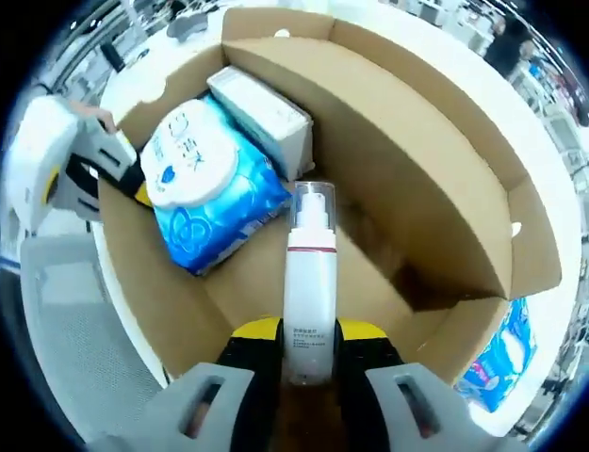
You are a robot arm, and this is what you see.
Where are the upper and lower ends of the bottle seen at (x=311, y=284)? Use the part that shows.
(x=311, y=181) and (x=308, y=386)
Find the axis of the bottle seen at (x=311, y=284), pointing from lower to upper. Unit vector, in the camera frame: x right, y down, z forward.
[0.03, -0.97, 0.24]
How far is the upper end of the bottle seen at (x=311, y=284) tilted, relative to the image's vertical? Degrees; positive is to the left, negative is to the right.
-1
